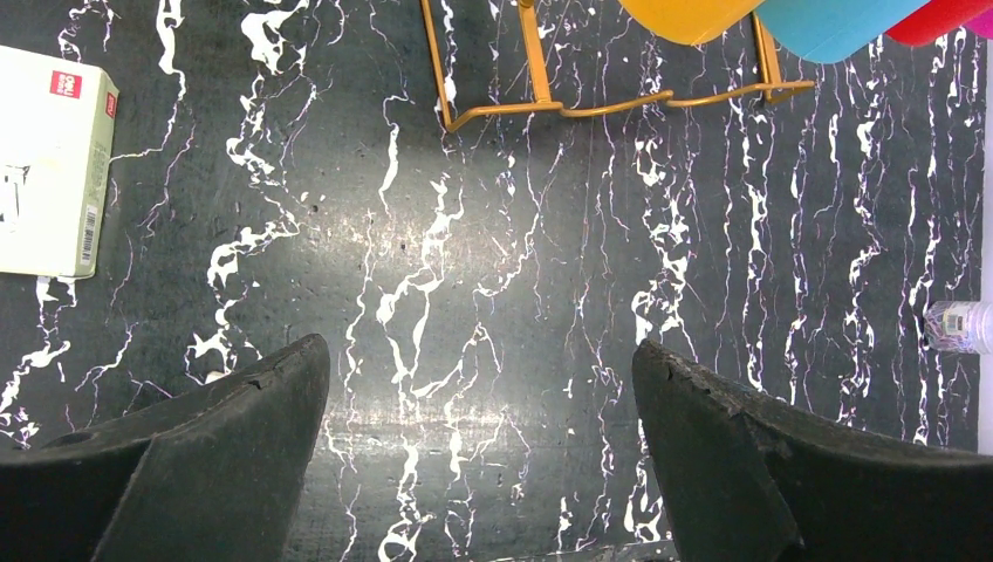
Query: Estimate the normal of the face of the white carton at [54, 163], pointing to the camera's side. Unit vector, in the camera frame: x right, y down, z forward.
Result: x=0.45, y=-0.01, z=-0.89
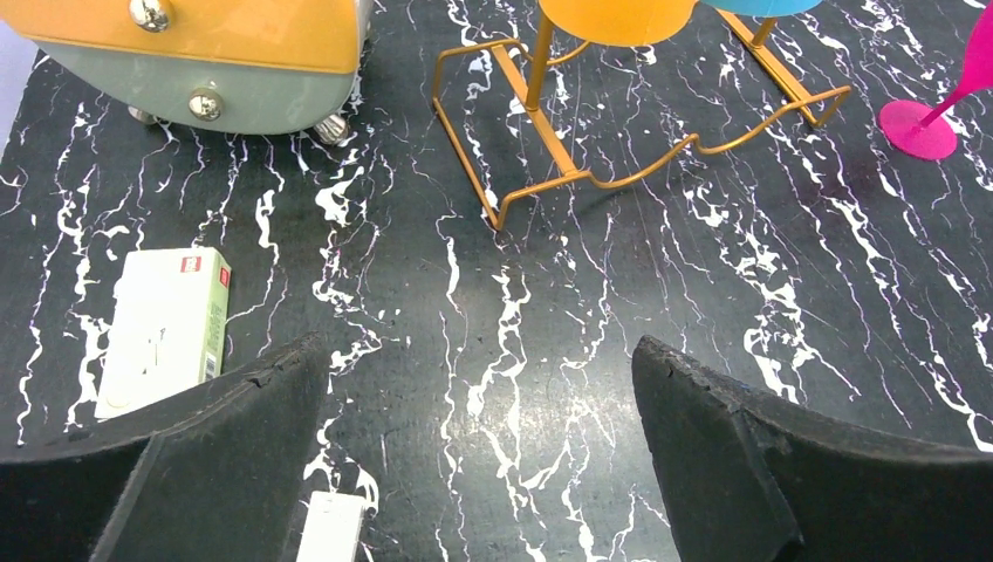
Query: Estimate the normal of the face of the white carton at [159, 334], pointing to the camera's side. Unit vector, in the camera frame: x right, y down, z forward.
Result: x=0.15, y=-0.43, z=-0.89
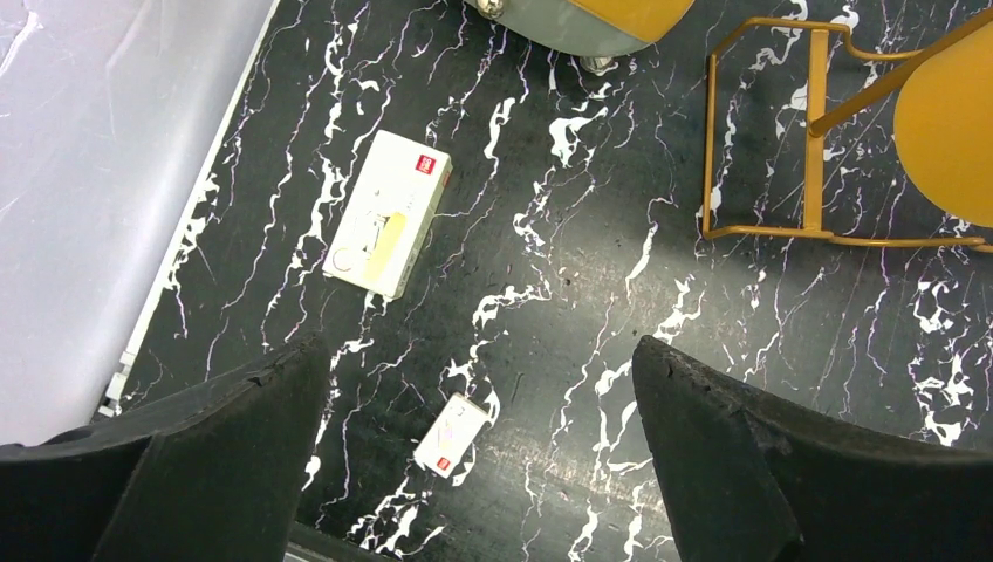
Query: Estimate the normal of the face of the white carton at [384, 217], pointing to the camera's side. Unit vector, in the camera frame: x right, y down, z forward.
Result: x=0.04, y=-0.04, z=-1.00
